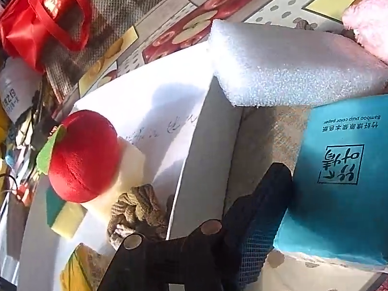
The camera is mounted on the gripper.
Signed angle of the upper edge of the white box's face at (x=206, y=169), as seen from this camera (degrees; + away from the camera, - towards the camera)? 8
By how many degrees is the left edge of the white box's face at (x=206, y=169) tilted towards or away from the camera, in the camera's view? 55 degrees towards
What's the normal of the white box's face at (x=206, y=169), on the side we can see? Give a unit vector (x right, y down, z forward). [0.79, -0.10, -0.60]
